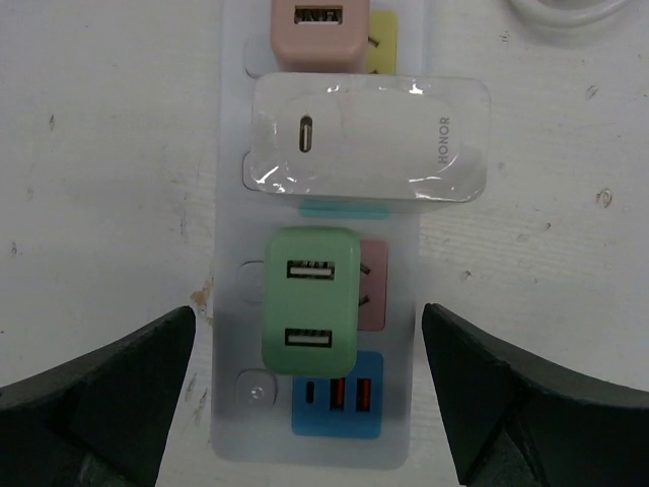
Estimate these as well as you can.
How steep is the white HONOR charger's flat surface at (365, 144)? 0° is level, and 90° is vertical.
2 degrees
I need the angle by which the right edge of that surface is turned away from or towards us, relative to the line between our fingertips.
3 degrees towards
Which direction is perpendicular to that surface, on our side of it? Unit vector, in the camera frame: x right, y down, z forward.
[-0.05, -0.01, -1.00]
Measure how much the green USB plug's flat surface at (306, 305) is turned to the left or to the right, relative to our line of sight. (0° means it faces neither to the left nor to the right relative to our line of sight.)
7 degrees left
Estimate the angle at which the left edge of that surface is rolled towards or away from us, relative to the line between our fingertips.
4 degrees away
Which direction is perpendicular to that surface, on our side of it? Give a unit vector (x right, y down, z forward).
[-0.07, 0.03, -1.00]
